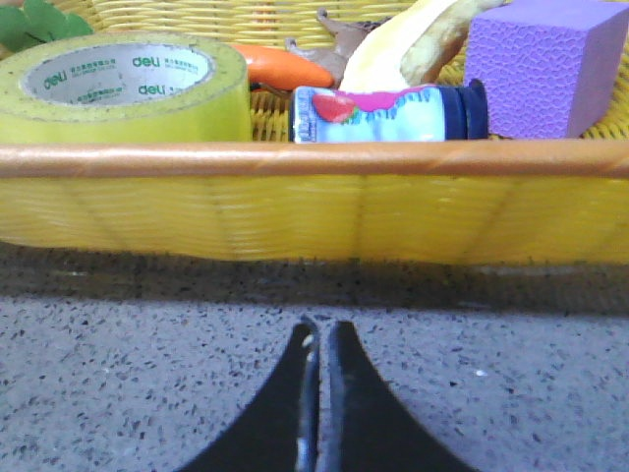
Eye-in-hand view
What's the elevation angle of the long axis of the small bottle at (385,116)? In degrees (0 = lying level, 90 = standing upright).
1°
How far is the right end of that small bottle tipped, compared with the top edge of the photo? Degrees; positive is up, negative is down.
2
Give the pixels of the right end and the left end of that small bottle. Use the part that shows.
(489,112) and (289,119)
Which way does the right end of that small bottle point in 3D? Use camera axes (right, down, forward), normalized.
x=1.00, y=-0.03, z=-0.01
